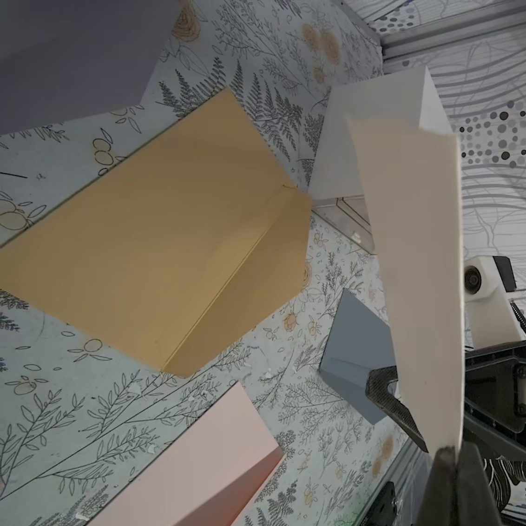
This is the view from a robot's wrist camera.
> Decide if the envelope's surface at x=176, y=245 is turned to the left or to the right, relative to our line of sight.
to the right
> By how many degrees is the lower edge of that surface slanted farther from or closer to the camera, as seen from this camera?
4 degrees closer to the camera
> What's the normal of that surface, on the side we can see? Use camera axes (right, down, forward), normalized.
[0.65, -0.03, -0.76]
